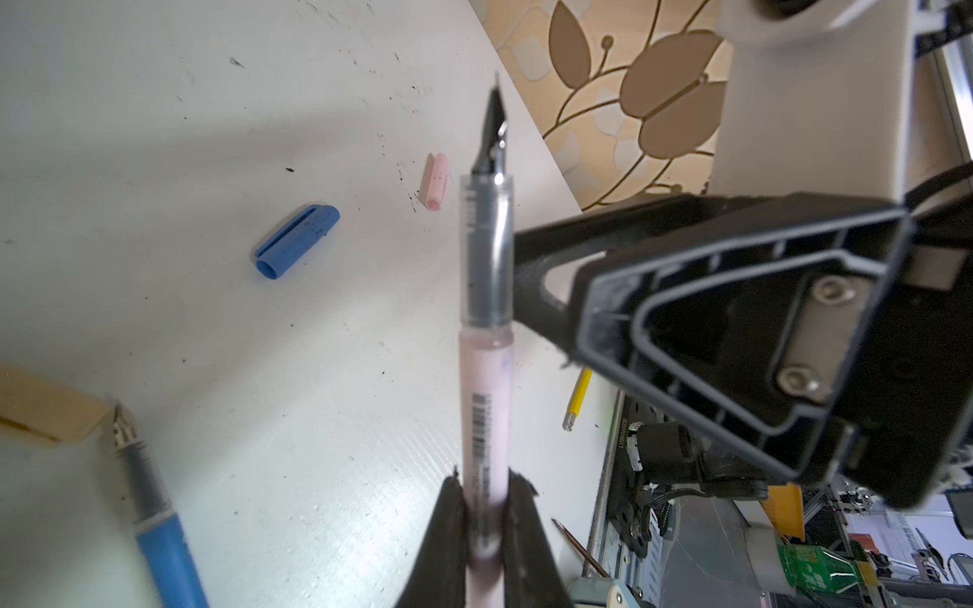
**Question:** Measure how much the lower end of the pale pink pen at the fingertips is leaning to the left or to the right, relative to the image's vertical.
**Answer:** 0 deg.

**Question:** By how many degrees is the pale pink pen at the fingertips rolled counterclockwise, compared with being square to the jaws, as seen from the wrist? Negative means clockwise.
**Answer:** 0

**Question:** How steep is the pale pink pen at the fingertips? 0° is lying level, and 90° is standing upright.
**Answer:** 29 deg.

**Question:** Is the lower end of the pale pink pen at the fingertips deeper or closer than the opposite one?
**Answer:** Deeper.

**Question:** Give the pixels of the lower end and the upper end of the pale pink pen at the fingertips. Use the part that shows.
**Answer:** (484, 607) and (488, 87)

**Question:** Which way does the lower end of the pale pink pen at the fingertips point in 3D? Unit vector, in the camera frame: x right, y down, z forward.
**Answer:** [-0.01, 0.96, 0.26]

